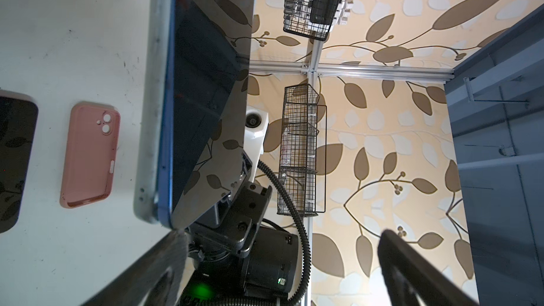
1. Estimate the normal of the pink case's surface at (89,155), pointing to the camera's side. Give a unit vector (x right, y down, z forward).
[0.99, 0.06, -0.11]
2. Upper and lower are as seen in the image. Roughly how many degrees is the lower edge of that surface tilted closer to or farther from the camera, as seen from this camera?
7 degrees farther
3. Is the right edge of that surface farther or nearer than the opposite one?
Farther
